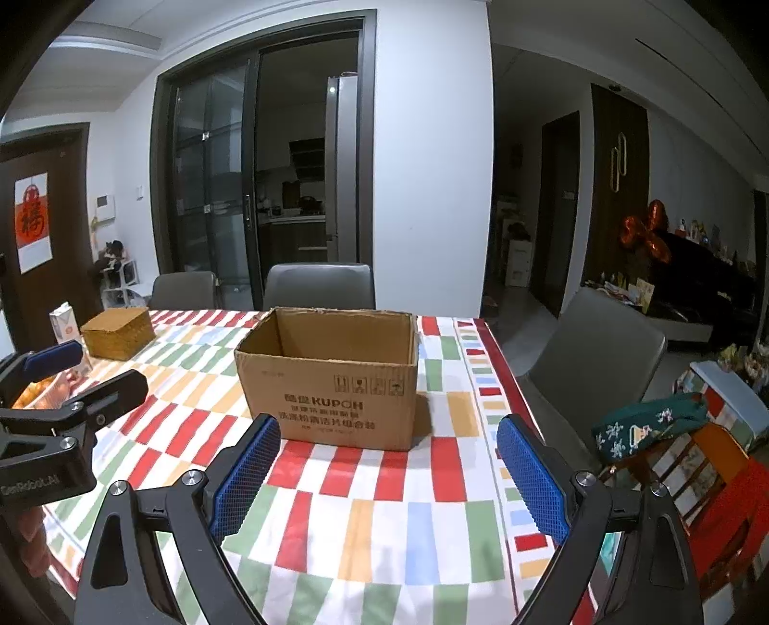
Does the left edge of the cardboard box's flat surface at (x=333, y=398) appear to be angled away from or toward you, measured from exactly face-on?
away from me
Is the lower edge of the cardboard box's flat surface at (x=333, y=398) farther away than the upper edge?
yes
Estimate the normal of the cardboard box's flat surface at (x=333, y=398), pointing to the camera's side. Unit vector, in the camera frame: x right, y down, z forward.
[-0.09, 0.42, -0.90]
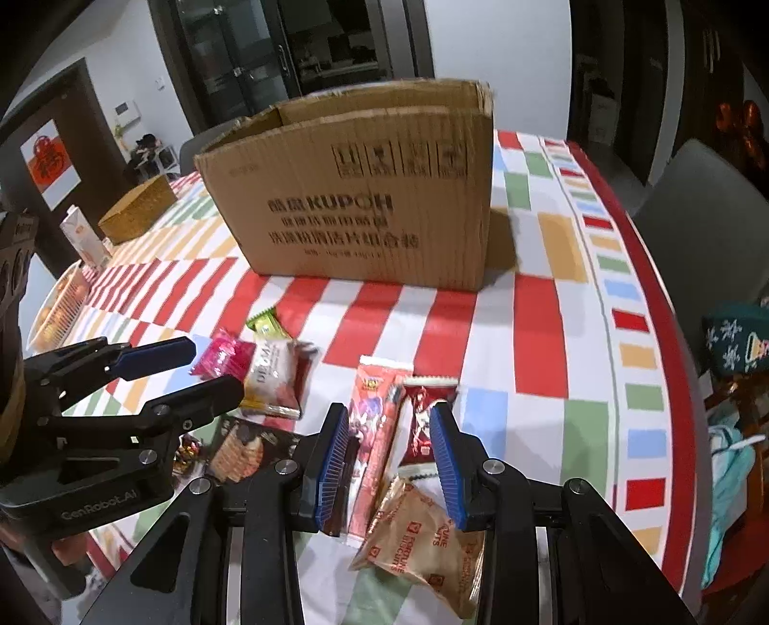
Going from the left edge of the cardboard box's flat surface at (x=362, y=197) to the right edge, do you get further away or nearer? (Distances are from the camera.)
nearer
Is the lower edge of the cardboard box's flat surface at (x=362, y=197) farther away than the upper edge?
yes
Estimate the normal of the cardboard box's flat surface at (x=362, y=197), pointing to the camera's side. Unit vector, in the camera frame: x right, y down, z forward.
[-0.27, 0.80, -0.54]
